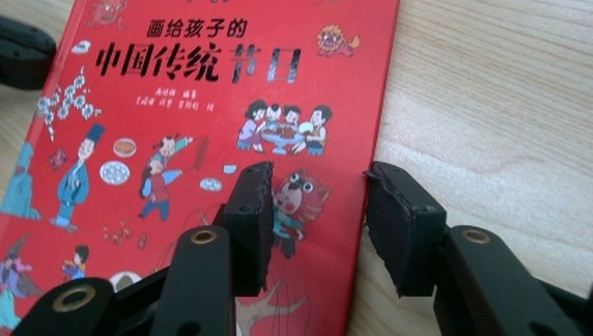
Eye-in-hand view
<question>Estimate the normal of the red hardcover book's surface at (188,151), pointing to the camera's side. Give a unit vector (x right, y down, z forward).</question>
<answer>[-0.23, -0.20, -0.95]</answer>
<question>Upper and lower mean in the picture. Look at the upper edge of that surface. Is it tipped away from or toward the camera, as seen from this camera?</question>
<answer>away</answer>
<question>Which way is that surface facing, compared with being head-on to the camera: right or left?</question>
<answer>left</answer>
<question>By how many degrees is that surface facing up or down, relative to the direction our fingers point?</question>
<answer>up by 30 deg</answer>
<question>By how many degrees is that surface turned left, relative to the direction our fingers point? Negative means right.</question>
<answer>16</answer>
